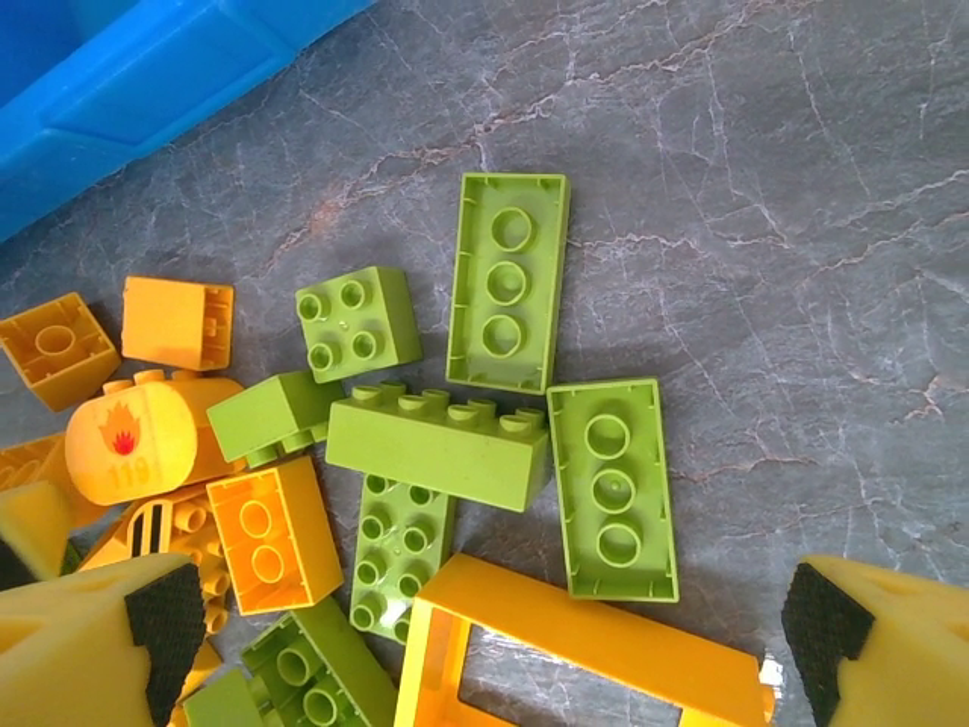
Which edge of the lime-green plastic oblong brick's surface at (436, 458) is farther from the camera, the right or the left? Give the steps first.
Normal (right, down, forward): x=-0.33, y=0.08, z=-0.94
Result: The left edge.
